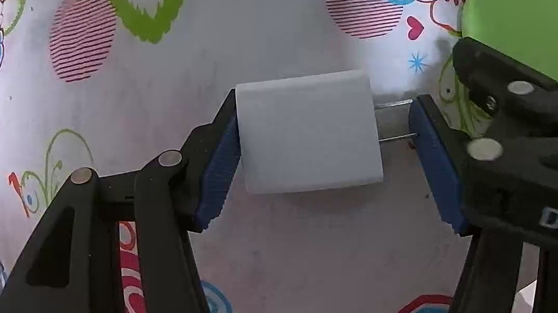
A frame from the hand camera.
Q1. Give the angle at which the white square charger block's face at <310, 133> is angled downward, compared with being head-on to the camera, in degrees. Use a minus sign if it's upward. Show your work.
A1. Normal (right, down, forward): (-0.18, 0.09, -0.98)
Result: 1

